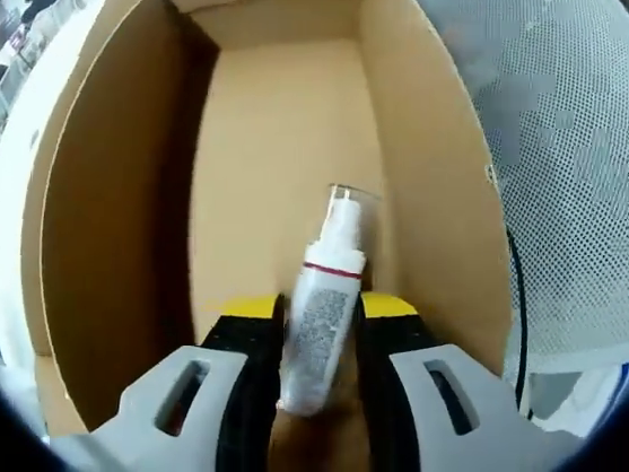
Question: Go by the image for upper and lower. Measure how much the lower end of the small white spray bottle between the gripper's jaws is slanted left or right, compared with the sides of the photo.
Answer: 13° left.

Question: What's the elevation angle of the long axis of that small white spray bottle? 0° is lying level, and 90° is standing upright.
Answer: 8°.

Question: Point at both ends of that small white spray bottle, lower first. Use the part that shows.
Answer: [295, 415] and [348, 188]

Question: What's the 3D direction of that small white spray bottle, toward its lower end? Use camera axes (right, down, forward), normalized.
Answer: [-0.22, 0.95, -0.24]

